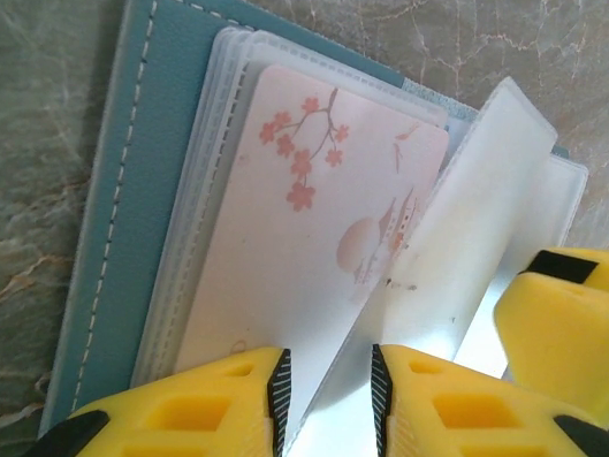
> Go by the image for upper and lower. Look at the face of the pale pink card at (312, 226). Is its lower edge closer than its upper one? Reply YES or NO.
NO
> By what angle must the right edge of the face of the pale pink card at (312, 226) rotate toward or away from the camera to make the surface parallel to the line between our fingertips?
Turn it toward the camera by 40 deg.
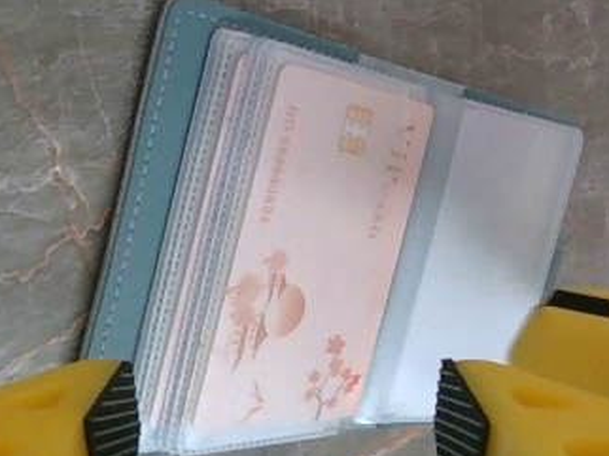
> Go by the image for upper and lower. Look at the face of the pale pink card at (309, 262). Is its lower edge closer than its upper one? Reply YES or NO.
NO
